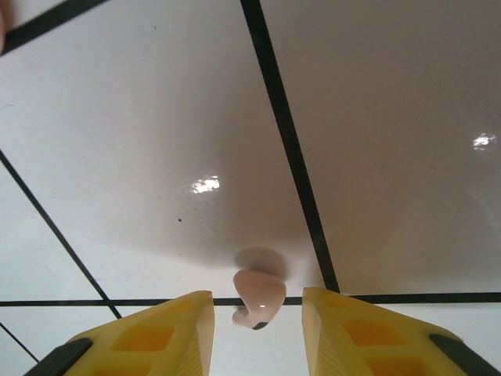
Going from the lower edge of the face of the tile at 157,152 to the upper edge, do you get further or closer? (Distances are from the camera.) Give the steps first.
Normal (right, down, forward): [-0.26, 0.50, -0.82]
Result: Closer.

